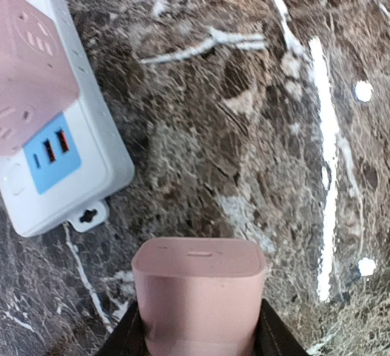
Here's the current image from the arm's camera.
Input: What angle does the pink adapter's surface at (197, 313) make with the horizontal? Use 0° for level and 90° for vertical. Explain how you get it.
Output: Normal (right, down, forward): x=-0.09, y=0.16, z=-0.98
Up: x=-0.18, y=0.05, z=-0.98
Result: 8°.
